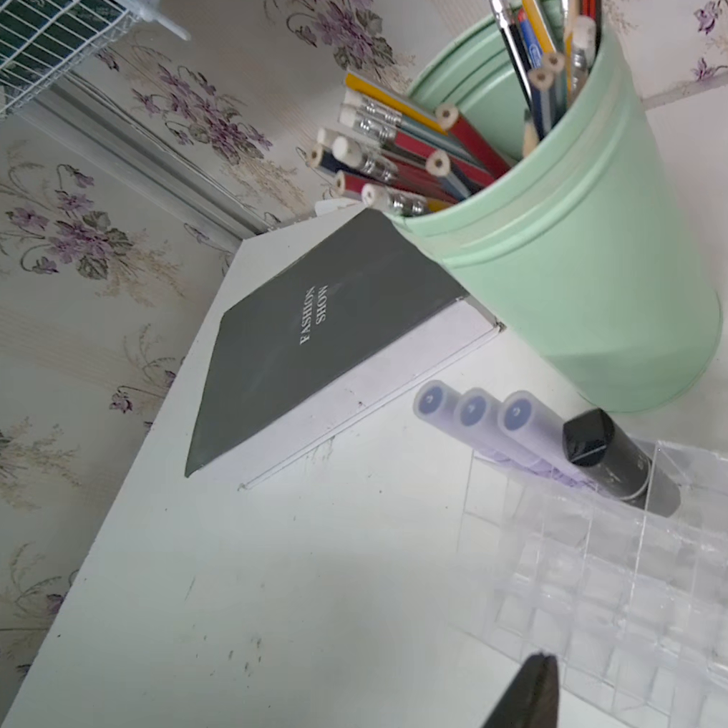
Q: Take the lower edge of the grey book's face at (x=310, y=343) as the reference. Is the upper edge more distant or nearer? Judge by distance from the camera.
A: more distant
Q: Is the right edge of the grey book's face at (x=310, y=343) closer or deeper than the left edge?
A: closer
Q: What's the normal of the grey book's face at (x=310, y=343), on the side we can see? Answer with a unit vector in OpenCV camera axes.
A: [-0.74, -0.45, -0.51]
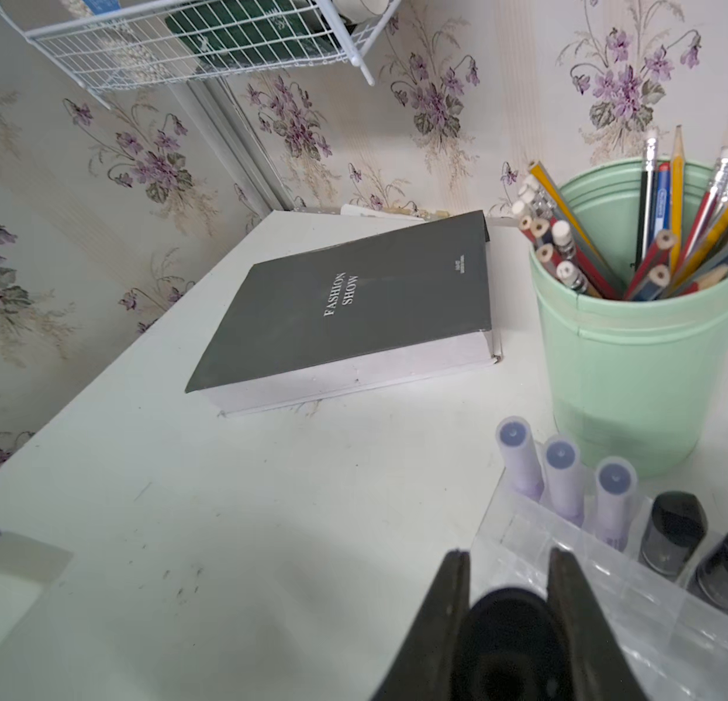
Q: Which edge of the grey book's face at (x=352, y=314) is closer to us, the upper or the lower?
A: lower
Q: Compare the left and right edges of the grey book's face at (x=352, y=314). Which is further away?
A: left
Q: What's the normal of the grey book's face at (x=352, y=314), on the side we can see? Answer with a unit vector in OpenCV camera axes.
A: [-0.43, -0.62, -0.65]
